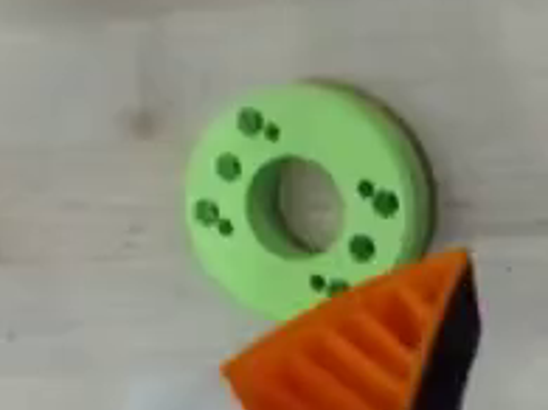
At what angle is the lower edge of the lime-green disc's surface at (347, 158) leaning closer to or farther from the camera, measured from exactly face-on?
farther by 5 degrees
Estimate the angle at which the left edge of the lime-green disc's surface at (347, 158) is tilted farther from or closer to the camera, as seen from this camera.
farther by 25 degrees
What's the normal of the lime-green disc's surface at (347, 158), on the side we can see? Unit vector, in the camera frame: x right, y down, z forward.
[-0.47, 0.12, -0.87]
